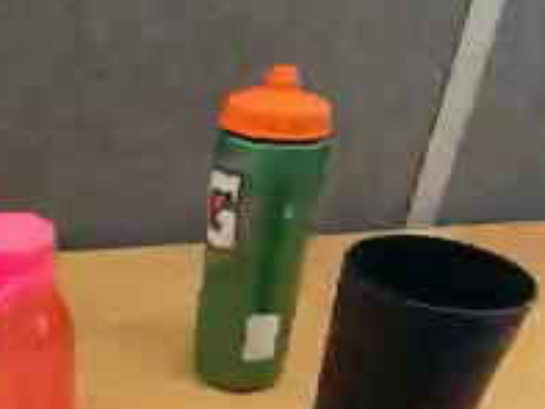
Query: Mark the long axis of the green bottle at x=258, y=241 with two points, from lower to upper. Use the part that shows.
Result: x=238, y=393 and x=280, y=64
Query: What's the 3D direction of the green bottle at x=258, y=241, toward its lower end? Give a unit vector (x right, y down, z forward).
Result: x=-0.10, y=0.96, z=0.27
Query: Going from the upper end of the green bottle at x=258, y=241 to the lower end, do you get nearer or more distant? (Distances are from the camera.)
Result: More distant
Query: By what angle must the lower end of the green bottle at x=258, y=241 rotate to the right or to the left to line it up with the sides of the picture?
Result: Turn it 7° right
